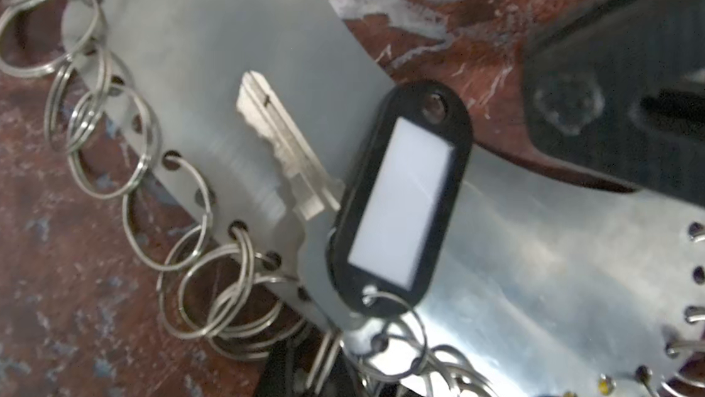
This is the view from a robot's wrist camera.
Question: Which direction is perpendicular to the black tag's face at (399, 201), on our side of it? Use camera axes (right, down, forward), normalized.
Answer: x=0.26, y=0.07, z=-0.96

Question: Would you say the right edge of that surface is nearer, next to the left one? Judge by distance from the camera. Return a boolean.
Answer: False

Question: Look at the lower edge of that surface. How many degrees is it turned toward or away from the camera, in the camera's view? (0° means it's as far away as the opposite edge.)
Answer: Away from the camera by 4°.

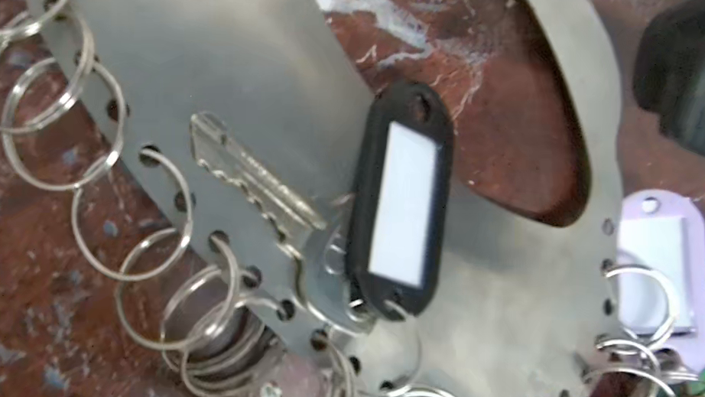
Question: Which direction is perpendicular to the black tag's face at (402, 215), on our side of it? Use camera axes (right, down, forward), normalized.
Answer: x=0.58, y=-0.06, z=-0.81

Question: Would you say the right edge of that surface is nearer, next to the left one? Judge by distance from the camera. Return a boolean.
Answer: False

